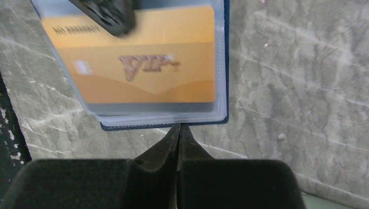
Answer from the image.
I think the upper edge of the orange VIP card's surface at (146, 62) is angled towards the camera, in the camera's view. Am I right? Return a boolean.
True
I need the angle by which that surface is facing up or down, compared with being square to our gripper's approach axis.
8 degrees up.
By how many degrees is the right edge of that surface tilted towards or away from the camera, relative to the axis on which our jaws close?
2 degrees towards.
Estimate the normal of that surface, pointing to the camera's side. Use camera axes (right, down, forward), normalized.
[-0.06, 0.67, -0.74]
